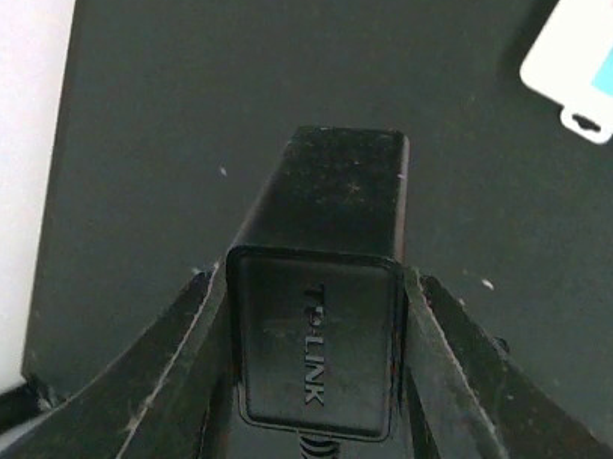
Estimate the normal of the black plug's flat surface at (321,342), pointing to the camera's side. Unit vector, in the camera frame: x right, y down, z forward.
(-0.19, 0.49, -0.85)
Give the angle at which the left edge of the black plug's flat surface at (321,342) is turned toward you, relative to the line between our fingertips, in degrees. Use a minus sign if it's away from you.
-10
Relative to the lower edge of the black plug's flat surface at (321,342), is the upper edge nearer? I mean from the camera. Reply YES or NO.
YES
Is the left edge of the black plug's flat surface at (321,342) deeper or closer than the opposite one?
Deeper
